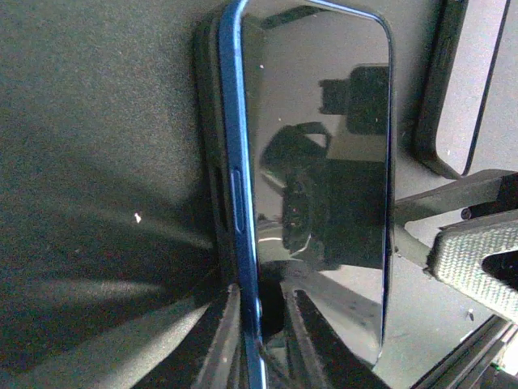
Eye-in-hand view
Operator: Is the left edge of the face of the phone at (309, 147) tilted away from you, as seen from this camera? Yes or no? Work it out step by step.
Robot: Normal (right, down, forward): (0.64, 0.13, -0.76)
Result: No.
